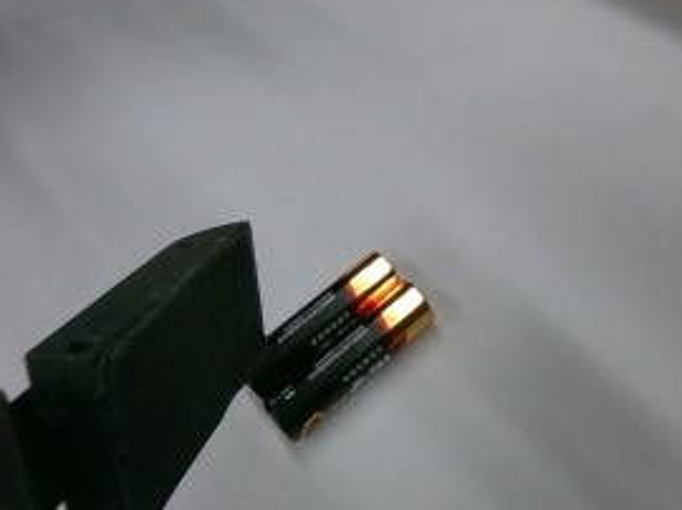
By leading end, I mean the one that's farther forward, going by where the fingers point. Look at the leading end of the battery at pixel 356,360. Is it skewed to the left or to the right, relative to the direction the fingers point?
To the right.
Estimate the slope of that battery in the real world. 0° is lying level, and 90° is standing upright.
2 degrees.
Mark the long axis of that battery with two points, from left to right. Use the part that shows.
281,427 and 425,298
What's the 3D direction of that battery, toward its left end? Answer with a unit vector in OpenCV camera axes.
(-0.77, 0.63, -0.09)
